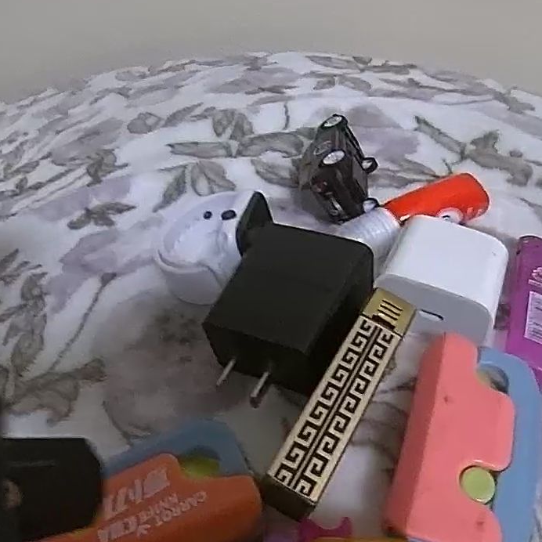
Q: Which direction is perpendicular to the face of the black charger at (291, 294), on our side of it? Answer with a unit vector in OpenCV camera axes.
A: x=-0.18, y=-0.67, z=-0.72
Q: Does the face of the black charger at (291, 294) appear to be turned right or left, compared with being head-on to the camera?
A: left
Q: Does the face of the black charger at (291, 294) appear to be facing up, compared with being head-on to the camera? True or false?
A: true
